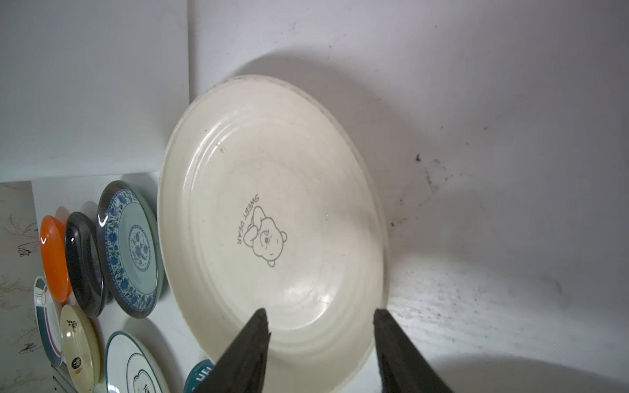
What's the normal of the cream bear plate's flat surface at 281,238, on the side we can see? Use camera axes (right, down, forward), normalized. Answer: [-0.47, 0.11, -0.87]
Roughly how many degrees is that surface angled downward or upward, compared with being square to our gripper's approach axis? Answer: upward by 20°
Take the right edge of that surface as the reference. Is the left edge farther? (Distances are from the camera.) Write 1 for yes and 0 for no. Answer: 1
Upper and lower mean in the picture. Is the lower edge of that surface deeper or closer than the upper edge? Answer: deeper
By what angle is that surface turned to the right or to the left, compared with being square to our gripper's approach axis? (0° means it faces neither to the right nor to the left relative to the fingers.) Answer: to the left by 29°
